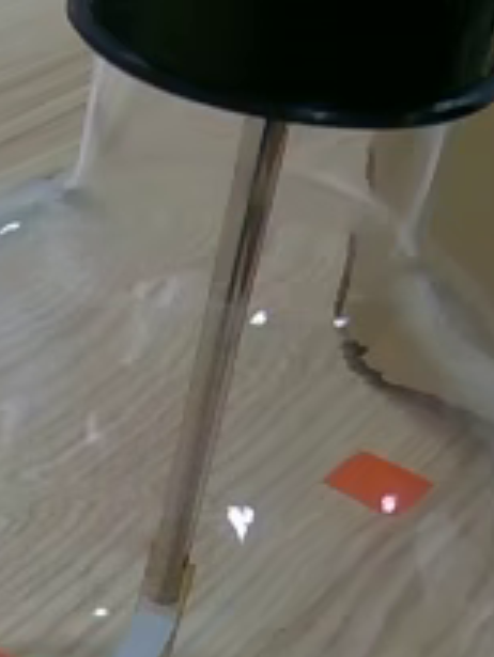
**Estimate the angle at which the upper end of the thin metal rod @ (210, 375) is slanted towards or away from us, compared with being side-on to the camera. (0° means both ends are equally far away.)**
Towards us by 17°

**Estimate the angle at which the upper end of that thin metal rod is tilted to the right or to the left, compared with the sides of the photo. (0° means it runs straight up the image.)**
To the right by 13°

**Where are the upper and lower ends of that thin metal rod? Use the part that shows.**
(267, 120) and (159, 603)

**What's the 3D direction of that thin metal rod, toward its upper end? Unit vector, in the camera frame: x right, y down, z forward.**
(0.21, -0.95, -0.24)

